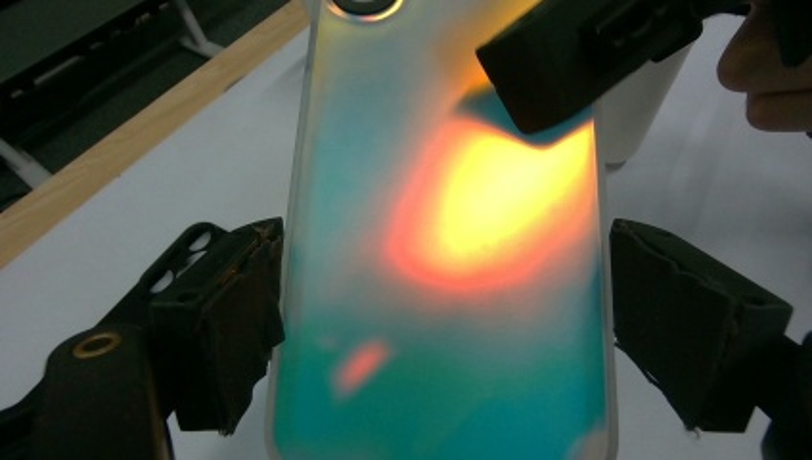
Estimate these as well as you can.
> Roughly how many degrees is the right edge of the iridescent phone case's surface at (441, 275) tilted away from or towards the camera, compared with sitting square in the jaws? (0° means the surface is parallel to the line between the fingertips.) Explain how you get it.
Normal (right, down, forward): x=-0.01, y=-0.21, z=-0.98
Line between the fingertips: x=1.00, y=0.01, z=0.00
Result: 0 degrees
